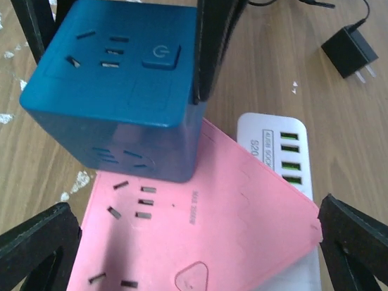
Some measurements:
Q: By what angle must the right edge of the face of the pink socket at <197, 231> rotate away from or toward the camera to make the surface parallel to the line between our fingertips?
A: 0 degrees
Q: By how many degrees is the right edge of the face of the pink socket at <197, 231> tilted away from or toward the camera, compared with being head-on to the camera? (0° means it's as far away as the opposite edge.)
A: toward the camera by 1 degree
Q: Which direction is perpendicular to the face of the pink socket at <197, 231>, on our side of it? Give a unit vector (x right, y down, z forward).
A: x=-0.02, y=-0.40, z=-0.92
